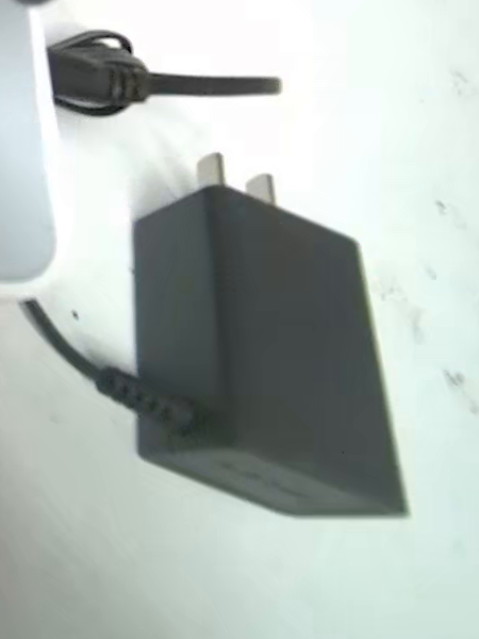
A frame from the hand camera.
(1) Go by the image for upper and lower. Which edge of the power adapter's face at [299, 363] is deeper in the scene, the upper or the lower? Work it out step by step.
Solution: Normal (right, down, forward): [0.71, -0.23, -0.66]
Result: Upper.
